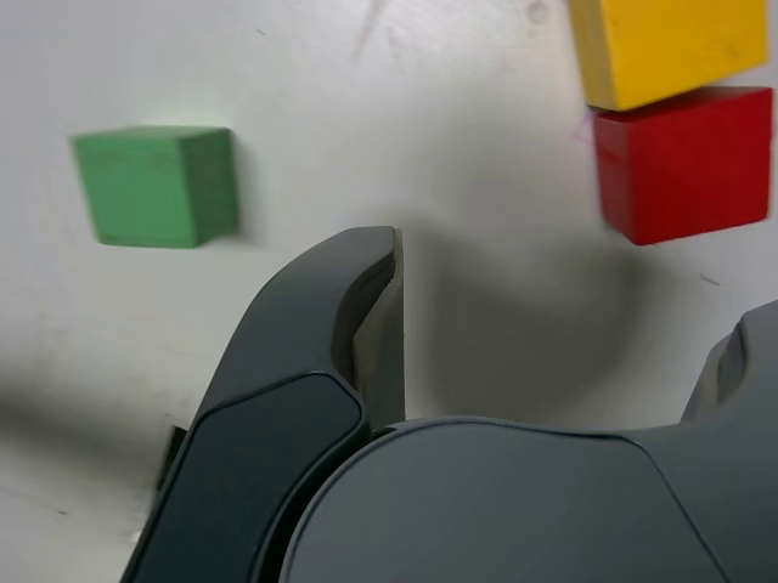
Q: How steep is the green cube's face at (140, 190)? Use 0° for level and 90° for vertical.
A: 3 degrees.
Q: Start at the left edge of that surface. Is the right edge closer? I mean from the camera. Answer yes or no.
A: Yes.
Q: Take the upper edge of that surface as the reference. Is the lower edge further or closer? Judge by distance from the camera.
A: Further.
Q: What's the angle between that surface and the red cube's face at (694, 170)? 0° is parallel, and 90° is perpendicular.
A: 3 degrees.
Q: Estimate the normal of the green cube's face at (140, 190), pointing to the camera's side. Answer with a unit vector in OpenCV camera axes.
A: (-0.12, 0.37, -0.92)
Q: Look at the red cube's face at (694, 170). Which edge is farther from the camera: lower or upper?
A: Lower.
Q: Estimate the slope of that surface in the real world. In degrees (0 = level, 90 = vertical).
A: 2 degrees.
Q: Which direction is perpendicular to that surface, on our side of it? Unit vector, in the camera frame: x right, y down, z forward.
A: (-0.12, 0.42, -0.90)
